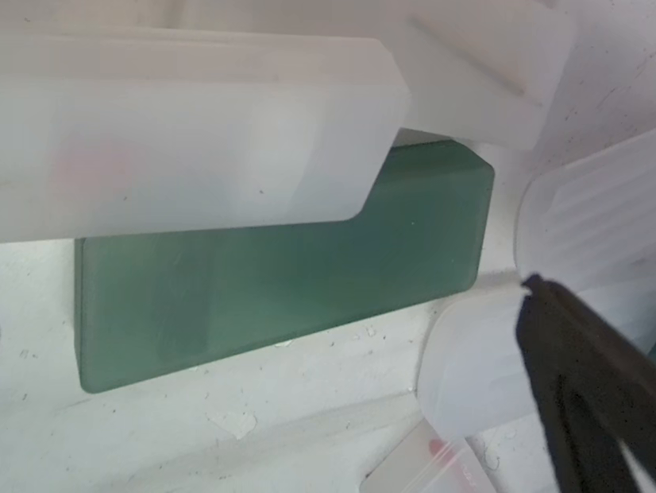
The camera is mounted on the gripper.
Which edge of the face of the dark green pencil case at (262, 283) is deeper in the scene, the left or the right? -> The right edge
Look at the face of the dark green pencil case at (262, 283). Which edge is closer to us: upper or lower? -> The upper edge
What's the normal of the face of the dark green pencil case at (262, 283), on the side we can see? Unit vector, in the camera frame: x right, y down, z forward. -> x=0.47, y=0.54, z=-0.70
